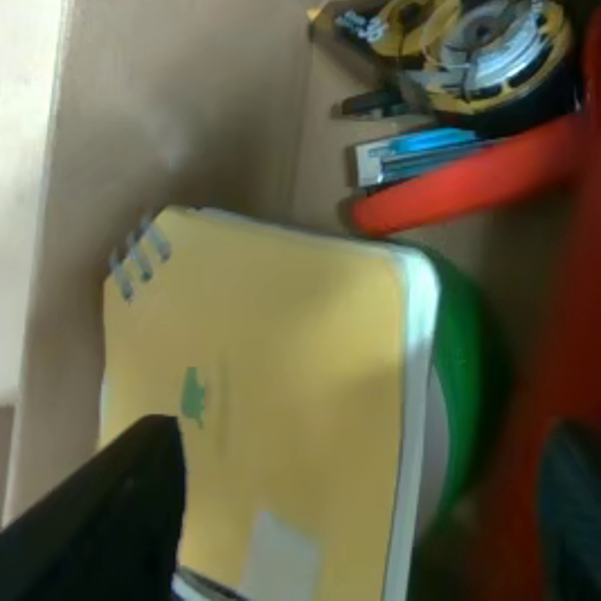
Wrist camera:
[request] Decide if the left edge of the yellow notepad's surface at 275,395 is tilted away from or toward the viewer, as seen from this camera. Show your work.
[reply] Normal (right, down, forward): (-0.60, 0.19, -0.78)
Result: away
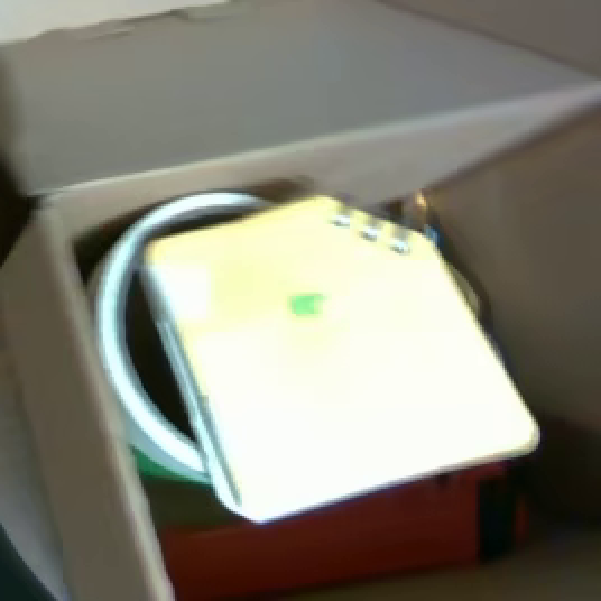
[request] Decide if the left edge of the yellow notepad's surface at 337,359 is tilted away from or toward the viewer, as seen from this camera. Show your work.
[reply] Normal (right, down, forward): (0.37, -0.23, -0.90)
Result: toward
